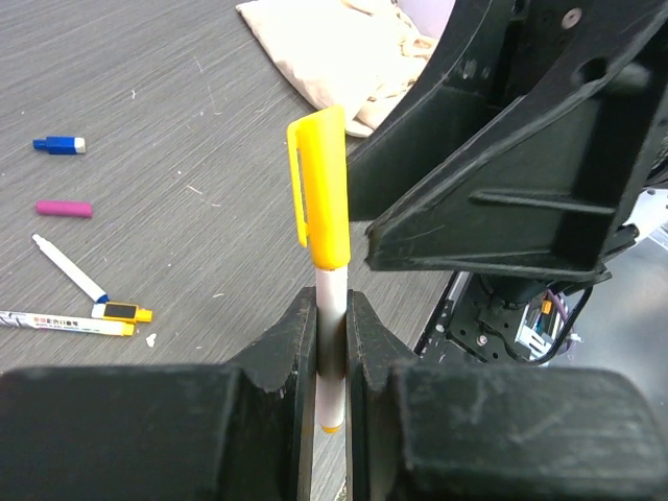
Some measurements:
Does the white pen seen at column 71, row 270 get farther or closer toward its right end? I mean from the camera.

Closer.

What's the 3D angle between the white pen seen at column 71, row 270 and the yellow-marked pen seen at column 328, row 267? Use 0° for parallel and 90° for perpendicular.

56 deg.

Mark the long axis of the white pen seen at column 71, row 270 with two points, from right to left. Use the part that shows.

column 106, row 302 and column 33, row 235

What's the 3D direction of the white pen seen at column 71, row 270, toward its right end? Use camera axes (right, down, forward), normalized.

[0.77, 0.63, -0.11]

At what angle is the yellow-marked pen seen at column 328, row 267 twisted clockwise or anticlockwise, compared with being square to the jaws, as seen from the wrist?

3 deg anticlockwise.

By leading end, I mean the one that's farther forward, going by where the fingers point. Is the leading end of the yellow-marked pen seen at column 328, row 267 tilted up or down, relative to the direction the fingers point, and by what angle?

65 deg up.

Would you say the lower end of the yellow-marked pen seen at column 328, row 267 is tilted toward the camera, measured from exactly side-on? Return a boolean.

False

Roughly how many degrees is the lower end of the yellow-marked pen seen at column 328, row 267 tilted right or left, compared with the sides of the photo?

3 deg right.

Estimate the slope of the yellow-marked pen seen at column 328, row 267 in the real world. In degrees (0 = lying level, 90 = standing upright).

50 deg.

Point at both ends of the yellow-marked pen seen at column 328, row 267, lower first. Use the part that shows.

column 336, row 432 and column 320, row 107

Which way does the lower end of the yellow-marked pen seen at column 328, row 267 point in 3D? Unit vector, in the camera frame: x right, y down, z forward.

[0.04, 0.90, 0.43]

